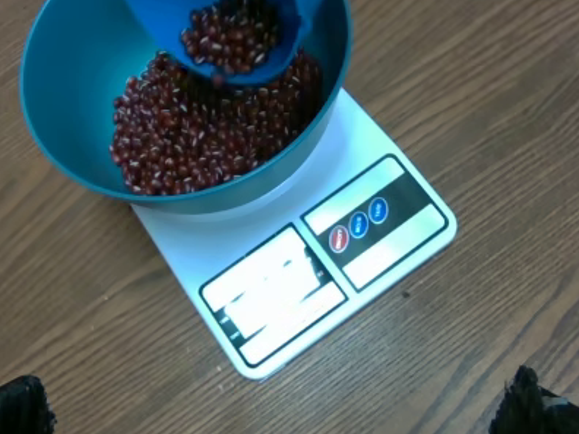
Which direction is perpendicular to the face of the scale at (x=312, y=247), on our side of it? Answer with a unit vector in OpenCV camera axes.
(-0.08, -0.30, -0.95)

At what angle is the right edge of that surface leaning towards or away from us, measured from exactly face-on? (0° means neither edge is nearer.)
2 degrees towards

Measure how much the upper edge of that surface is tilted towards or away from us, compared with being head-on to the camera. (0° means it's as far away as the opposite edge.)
14 degrees away

